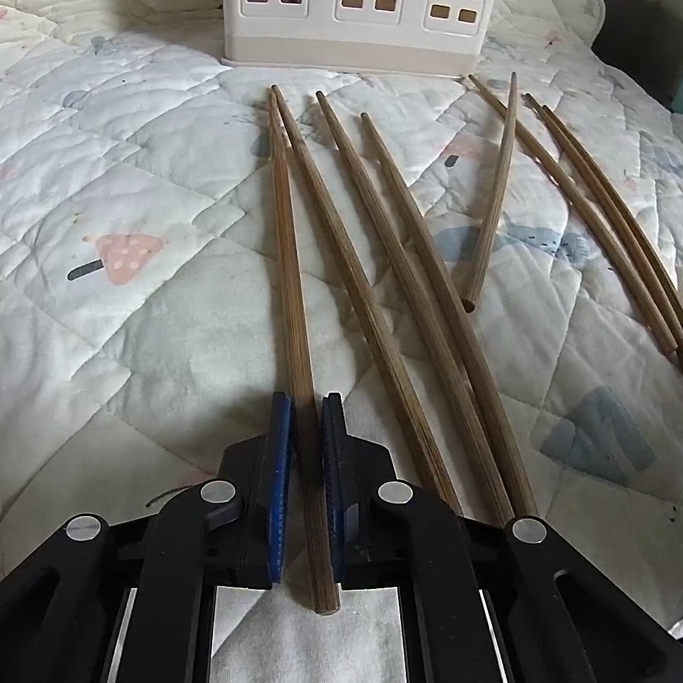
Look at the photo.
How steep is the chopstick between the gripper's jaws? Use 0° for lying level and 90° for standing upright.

2°

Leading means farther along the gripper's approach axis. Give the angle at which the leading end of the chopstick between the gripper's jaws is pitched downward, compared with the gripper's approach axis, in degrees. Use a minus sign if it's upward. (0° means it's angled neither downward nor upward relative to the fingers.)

-40

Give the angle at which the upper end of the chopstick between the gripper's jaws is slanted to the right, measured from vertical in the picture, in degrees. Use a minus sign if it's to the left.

-6

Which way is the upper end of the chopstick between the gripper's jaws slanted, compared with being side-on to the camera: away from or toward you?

Away

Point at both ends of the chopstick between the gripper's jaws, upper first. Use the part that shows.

(273, 93) and (326, 614)

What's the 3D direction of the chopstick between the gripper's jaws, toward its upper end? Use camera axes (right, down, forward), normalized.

x=-0.14, y=-0.87, z=0.48

